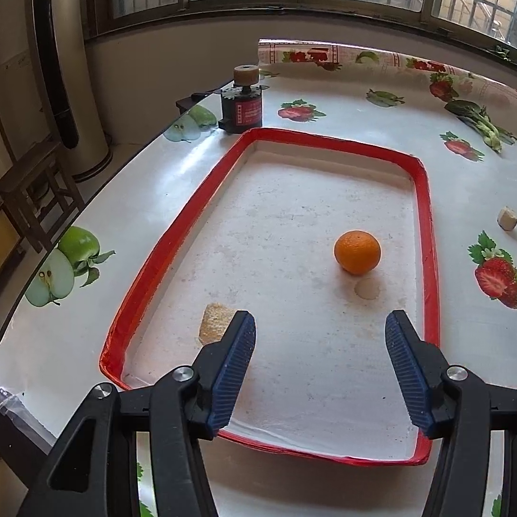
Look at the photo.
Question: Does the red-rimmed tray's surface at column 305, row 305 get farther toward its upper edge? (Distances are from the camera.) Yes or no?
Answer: Yes

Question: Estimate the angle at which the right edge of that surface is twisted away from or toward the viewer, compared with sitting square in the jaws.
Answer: Away by 5°

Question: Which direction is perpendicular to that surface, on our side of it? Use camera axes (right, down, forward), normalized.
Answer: x=-0.06, y=-0.61, z=-0.79

